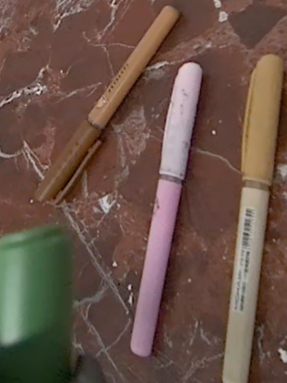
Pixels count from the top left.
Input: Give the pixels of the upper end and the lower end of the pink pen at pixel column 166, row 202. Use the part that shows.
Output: column 189, row 61 and column 140, row 356
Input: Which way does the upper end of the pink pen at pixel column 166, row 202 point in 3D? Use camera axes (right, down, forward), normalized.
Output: x=0.21, y=-0.98, z=0.05
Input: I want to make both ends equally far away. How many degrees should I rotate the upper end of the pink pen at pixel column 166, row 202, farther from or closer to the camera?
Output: turn it closer to the camera by 2°
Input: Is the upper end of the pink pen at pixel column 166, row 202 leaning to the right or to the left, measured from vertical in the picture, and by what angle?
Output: right by 10°
